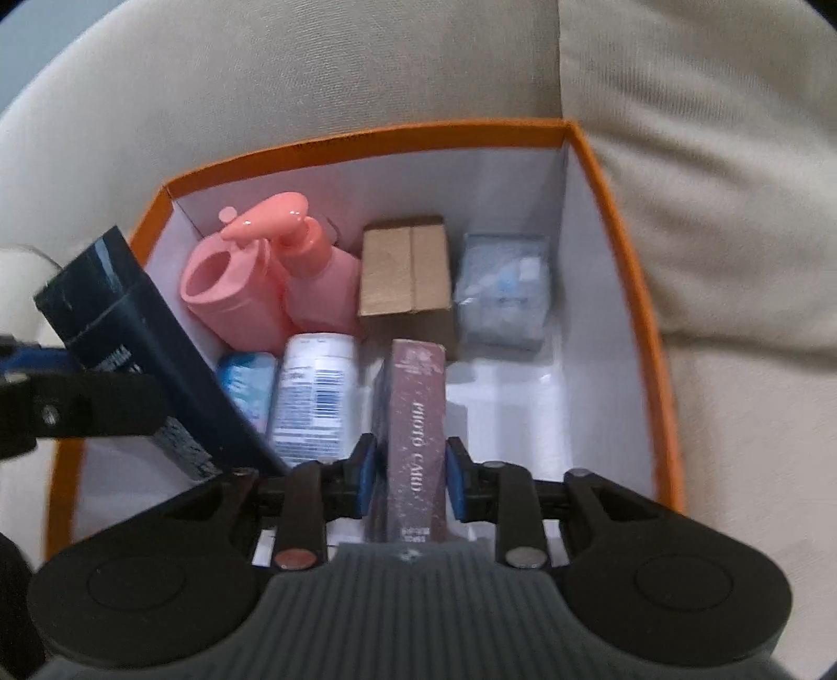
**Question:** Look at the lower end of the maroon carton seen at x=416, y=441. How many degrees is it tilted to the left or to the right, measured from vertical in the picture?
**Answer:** left by 3°

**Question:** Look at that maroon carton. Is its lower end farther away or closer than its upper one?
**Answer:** closer

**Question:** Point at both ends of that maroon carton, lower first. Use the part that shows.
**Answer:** x=411, y=542 and x=421, y=340

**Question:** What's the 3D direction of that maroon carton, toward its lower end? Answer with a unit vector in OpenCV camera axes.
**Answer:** x=-0.04, y=0.88, z=-0.48

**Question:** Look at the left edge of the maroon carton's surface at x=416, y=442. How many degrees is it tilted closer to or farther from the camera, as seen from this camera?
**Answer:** closer by 7°

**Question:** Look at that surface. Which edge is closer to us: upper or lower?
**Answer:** lower

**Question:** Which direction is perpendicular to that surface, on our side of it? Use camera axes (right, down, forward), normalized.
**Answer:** x=0.13, y=-0.47, z=-0.87

